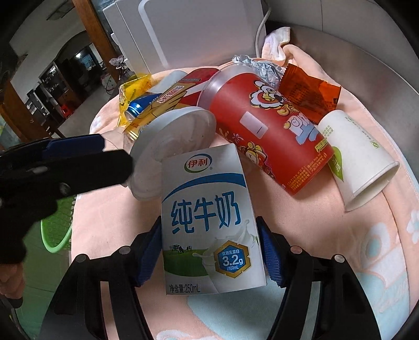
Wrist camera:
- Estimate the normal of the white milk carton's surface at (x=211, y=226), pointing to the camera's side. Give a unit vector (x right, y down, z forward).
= [-0.17, -0.53, -0.83]
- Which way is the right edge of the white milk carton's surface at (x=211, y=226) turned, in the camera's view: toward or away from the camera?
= Toward the camera.
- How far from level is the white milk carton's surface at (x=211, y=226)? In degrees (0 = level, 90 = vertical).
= 3 deg.
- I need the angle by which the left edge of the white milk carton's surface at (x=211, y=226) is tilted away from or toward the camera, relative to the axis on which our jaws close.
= Away from the camera by 10 deg.
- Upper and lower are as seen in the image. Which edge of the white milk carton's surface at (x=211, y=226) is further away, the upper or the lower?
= The upper edge.
